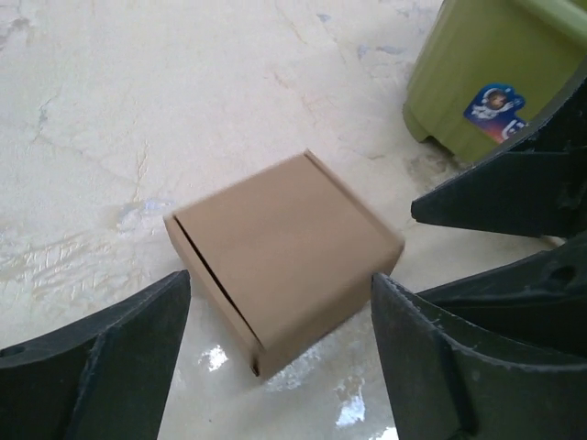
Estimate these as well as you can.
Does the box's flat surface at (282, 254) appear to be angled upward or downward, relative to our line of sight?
Up
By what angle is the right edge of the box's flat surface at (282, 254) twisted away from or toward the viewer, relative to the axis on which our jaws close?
7 deg away
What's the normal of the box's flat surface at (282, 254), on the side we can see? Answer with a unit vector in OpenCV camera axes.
x=0.12, y=-0.50, z=-0.86
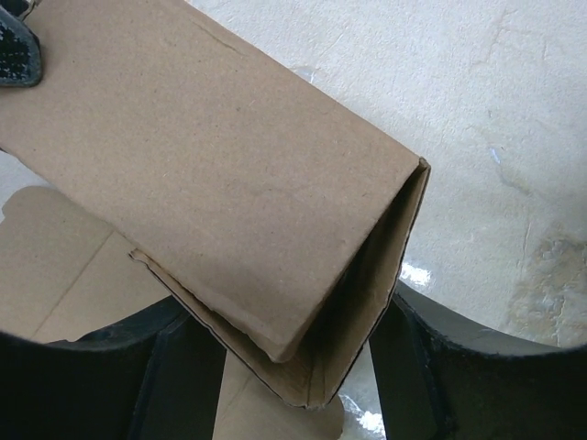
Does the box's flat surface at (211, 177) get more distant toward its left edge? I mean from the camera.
Yes
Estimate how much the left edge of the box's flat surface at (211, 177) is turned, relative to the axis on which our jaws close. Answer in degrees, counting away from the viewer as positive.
5
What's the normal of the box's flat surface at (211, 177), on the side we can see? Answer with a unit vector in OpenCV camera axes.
x=-0.11, y=-0.12, z=-0.99
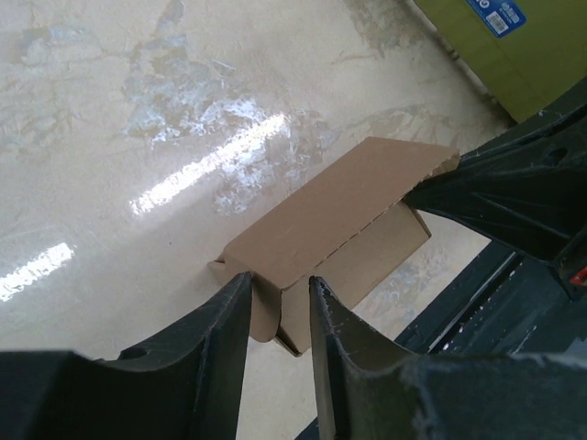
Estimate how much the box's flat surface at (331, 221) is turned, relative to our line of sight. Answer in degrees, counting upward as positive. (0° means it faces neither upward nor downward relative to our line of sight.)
51
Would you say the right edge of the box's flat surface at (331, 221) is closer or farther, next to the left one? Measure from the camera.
Closer
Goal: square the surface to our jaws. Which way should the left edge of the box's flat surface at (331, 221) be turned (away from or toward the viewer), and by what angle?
Turn it 23 deg toward the viewer
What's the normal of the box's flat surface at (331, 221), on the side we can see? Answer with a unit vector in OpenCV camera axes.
x=-0.38, y=-0.74, z=-0.56
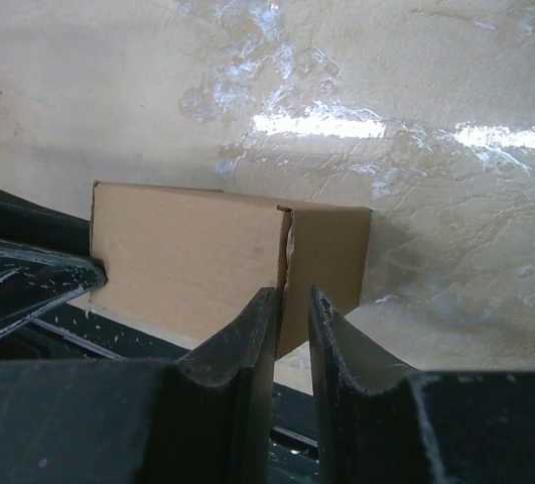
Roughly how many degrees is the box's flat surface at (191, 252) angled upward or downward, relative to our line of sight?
7 deg down
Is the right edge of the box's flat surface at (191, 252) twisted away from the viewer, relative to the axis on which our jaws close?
No
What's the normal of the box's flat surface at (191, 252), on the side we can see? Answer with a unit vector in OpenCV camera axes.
x=-0.52, y=0.07, z=-0.85
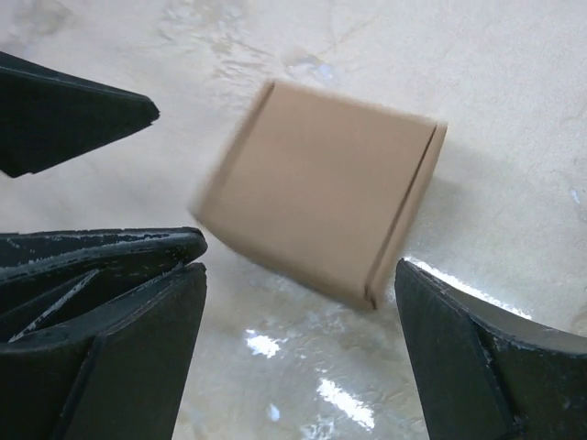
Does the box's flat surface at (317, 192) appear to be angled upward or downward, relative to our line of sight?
Up
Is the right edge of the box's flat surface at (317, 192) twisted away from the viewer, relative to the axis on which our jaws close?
No
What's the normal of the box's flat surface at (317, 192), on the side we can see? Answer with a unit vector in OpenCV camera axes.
x=-0.26, y=-0.26, z=-0.93
